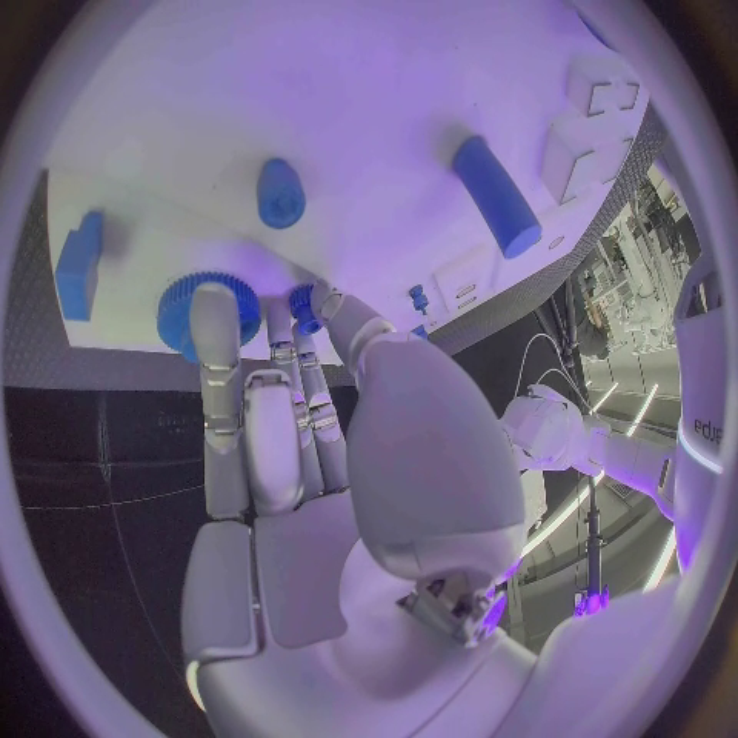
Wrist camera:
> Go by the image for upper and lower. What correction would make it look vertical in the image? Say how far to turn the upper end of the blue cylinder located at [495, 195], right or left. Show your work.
Ends: upper [458, 147]; lower [527, 248]
Result: Turn it right by 35 degrees.
